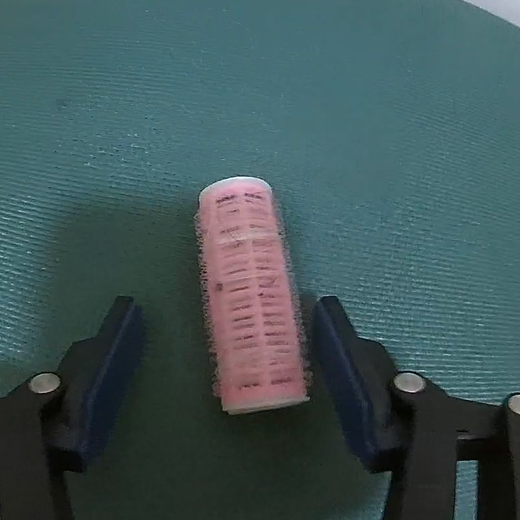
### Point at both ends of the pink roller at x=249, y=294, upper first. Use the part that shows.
x=232, y=177 and x=265, y=411

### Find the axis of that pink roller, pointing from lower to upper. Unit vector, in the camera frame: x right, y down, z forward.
x=-0.15, y=-0.94, z=0.32

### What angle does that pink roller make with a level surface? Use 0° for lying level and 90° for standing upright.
1°

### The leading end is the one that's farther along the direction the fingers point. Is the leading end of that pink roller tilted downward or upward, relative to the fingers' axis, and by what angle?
Up by 46°

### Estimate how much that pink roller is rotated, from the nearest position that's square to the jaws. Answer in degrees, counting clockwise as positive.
-9

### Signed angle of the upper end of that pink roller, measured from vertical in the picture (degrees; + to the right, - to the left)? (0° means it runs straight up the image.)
-8

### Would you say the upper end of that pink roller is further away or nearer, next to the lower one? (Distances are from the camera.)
Further away

